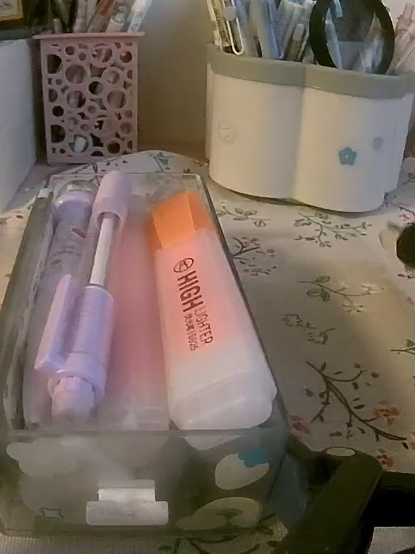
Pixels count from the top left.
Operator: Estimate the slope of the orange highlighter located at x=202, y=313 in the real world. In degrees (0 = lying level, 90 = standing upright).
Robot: 0 degrees
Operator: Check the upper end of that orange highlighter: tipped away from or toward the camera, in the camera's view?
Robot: away
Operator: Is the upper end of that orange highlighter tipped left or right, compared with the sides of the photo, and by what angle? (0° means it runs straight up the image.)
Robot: left by 14 degrees
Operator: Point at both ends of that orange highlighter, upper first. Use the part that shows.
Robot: x=171, y=195 and x=230, y=433
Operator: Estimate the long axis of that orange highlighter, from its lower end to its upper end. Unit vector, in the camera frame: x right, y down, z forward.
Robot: x=-0.15, y=-0.52, z=0.84
